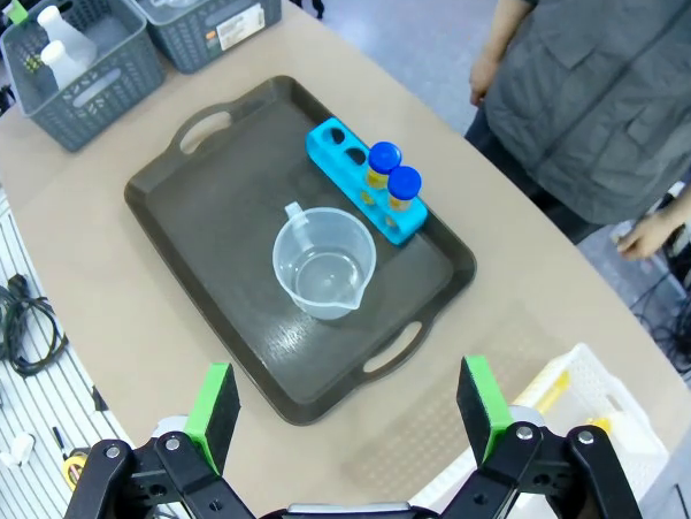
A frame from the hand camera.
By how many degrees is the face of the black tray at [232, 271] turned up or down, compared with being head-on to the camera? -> up by 16°
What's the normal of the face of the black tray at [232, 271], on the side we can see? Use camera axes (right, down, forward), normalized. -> [0.00, -0.29, -0.96]
